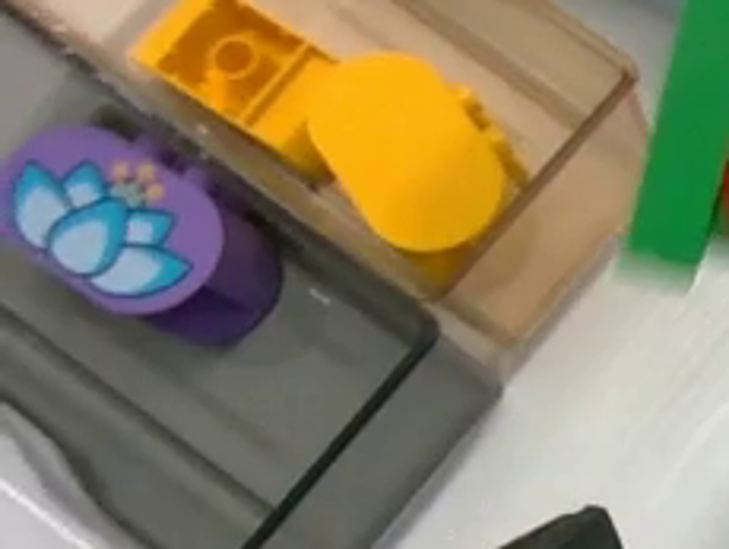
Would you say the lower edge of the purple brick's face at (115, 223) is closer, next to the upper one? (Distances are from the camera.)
Yes.
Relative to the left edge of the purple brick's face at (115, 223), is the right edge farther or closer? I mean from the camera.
Closer.
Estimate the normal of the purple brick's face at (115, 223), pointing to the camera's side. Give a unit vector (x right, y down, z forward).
[-0.38, -0.29, -0.88]
